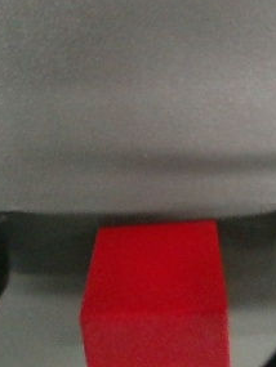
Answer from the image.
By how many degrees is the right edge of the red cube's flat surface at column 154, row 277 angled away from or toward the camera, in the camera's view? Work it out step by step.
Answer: Normal (right, down, forward): [-0.10, -0.80, -0.60]
Result: 7° toward
